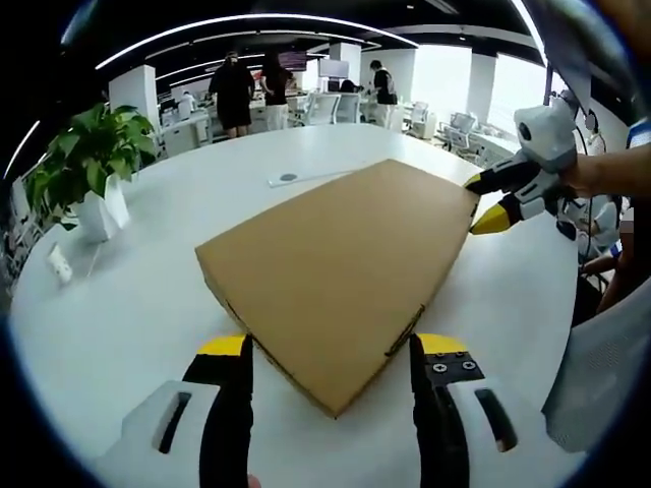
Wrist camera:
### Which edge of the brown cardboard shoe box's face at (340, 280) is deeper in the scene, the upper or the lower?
The upper edge.

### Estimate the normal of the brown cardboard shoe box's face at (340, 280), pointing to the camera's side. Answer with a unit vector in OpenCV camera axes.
x=0.02, y=-0.72, z=-0.69

